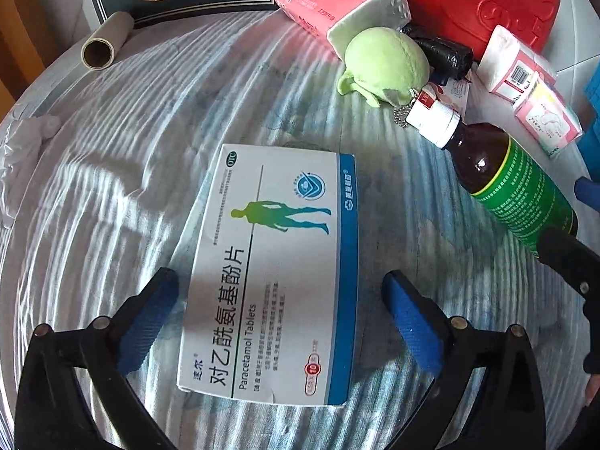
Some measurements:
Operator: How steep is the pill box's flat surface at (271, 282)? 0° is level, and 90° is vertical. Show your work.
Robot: Normal (right, down, forward): (0.10, -0.36, -0.93)
Up: (0.09, -0.34, -0.93)
Result: 1 degree.
